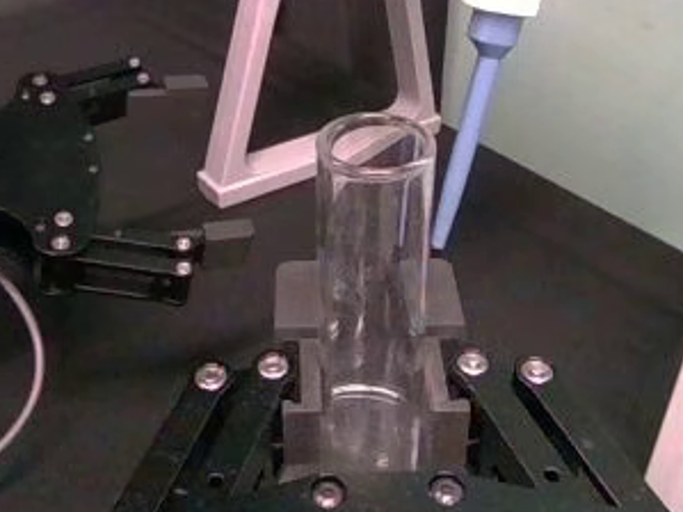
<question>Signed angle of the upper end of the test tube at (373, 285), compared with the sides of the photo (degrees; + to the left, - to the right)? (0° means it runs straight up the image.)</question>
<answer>-2</answer>
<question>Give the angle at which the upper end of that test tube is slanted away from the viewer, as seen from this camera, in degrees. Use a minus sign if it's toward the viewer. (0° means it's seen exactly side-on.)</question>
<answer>-29</answer>
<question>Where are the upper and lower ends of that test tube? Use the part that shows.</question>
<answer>(379, 114) and (366, 474)</answer>
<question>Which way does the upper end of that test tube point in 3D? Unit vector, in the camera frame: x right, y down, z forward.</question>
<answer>x=0.03, y=-0.90, z=-0.44</answer>
